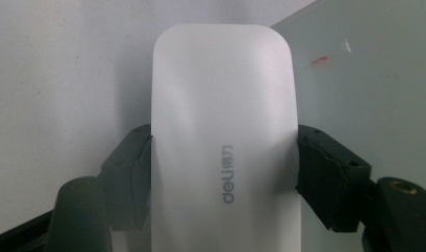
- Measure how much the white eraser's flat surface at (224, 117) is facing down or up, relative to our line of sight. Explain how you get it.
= Normal (right, down, forward): [0.08, -0.21, -0.97]
Result: 15 degrees up
